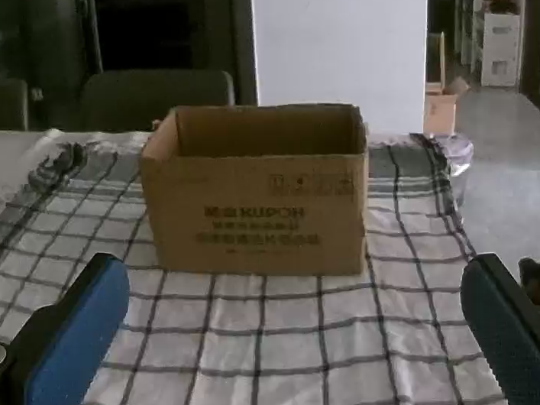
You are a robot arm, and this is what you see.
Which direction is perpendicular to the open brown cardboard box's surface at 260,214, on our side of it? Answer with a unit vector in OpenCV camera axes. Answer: x=-0.10, y=0.54, z=-0.83
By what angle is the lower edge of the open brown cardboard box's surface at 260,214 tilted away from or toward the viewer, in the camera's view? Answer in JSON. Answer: {"direction": "away", "degrees": 34}
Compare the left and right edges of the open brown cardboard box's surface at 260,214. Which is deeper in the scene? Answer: The left edge
